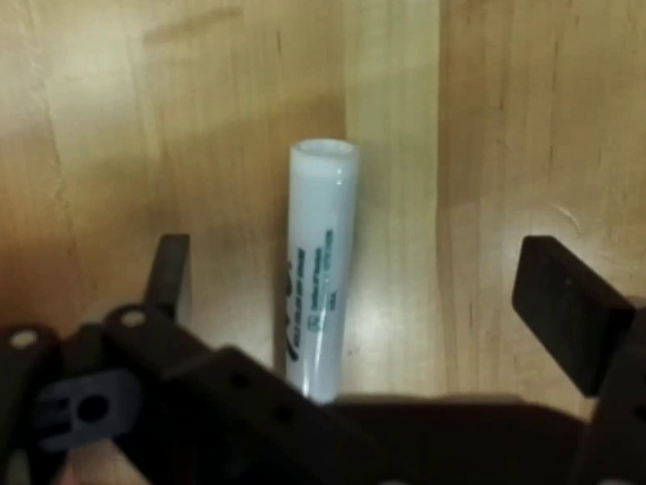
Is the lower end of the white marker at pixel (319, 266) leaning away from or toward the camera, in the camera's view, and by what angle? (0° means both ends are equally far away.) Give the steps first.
Ends: lower (311, 400); upper (326, 139)
Axis, upper to lower (right, down, forward): (-0.06, 0.92, 0.39)
Result: 27° away

